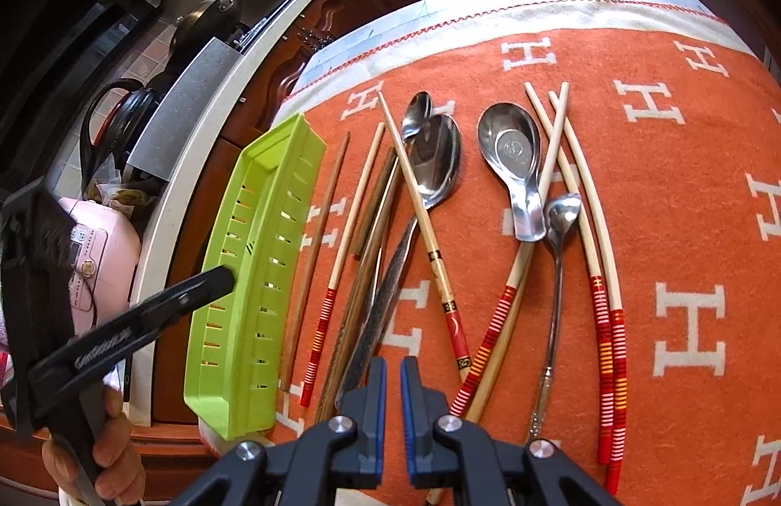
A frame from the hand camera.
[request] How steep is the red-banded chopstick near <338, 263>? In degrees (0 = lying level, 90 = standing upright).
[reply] 0 degrees
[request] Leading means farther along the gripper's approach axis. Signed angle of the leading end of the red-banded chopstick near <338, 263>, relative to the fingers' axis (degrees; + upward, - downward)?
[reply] 67
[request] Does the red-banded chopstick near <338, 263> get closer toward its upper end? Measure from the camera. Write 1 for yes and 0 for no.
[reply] 0
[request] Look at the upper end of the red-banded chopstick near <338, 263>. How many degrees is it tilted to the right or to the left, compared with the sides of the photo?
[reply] 15 degrees right
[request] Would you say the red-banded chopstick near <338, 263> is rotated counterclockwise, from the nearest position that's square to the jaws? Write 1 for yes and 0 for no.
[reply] 0
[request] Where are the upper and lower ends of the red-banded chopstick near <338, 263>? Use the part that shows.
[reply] <382, 123> and <304, 406>
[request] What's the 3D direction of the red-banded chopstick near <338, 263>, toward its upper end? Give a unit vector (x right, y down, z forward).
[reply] x=0.23, y=-0.94, z=0.24
